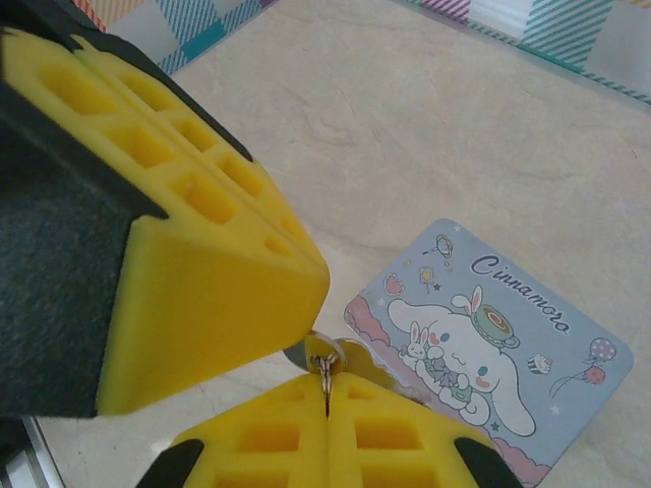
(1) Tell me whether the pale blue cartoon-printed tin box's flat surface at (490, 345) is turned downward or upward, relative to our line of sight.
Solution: Up
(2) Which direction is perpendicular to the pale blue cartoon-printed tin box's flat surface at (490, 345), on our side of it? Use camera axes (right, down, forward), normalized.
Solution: (-0.18, -0.44, -0.88)
